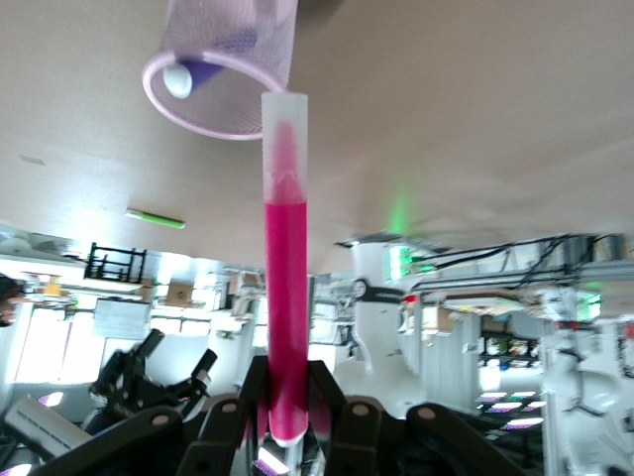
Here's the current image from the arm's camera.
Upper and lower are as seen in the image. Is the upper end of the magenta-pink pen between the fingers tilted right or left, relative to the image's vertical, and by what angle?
1° left
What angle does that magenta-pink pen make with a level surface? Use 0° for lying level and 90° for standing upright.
67°
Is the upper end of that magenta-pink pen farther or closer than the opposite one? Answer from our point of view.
Closer
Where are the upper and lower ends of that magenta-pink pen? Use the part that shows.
(285, 93) and (288, 446)
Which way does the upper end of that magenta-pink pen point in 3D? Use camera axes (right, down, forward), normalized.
[0.00, -0.99, -0.14]
